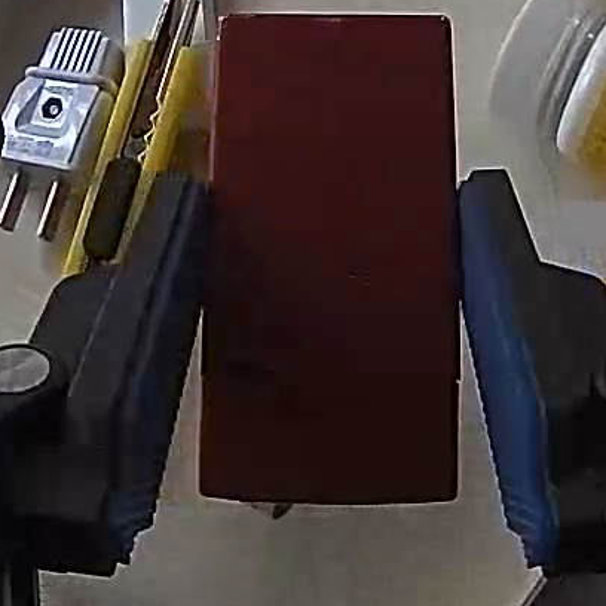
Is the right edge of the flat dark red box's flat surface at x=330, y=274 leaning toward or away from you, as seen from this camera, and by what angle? 0 degrees.
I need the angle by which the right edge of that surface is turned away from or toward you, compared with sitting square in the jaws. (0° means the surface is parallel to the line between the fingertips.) 0 degrees.
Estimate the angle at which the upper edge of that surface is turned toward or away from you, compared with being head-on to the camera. 6 degrees away.
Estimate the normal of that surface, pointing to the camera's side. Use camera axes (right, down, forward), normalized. [-0.03, -0.08, -1.00]
